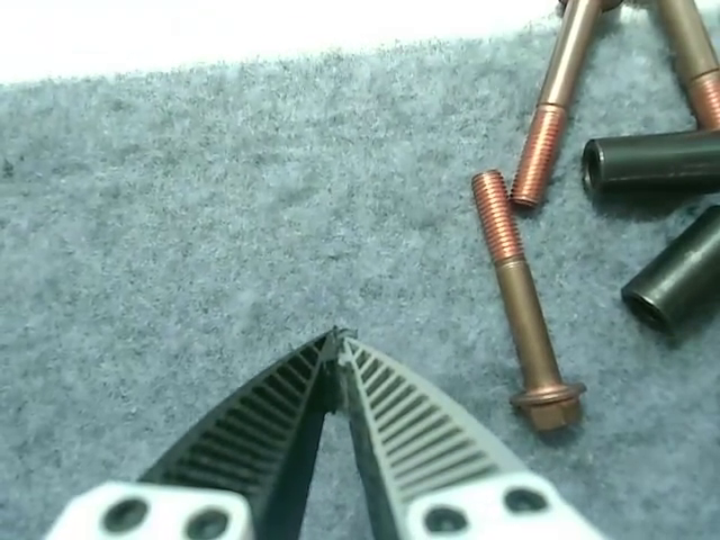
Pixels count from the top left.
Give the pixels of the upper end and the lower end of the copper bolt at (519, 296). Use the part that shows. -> (485, 172) and (556, 428)
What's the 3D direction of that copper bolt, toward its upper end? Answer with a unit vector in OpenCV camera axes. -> x=-0.20, y=-0.96, z=0.21
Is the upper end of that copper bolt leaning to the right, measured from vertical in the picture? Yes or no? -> no
